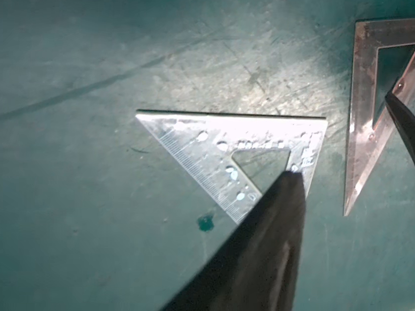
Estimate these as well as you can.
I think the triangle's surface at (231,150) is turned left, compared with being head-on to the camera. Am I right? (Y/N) N
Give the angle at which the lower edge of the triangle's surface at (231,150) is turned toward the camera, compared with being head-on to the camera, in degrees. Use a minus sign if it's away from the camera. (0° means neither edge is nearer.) -34
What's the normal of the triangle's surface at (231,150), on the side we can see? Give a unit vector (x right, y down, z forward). x=0.09, y=0.56, z=-0.82
